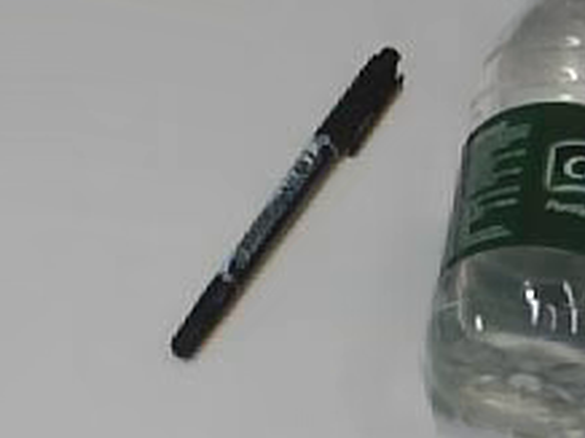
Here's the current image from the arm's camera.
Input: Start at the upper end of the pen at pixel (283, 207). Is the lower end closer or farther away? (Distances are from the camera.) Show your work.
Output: Ends: lower (175, 355); upper (396, 52)
Axis, upper to lower (right, down, forward): [-0.50, 0.68, -0.54]
Result: Closer.
